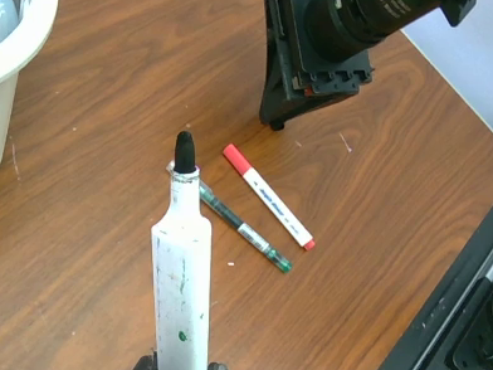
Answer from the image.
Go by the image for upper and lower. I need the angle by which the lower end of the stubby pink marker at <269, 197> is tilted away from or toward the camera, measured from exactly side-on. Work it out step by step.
Ends: lower <312, 247>; upper <226, 146>
Axis, upper to lower (right, down, forward): x=0.65, y=0.75, z=-0.14
Result: 6° toward
